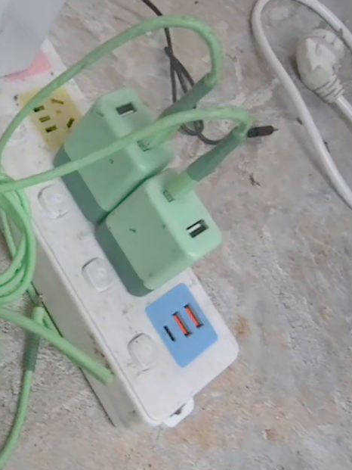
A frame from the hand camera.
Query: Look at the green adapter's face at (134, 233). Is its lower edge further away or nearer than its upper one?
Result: Further away.
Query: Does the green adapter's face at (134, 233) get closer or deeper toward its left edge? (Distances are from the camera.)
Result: Deeper.
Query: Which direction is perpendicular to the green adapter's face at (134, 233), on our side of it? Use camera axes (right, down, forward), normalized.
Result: [-0.56, 0.33, -0.76]
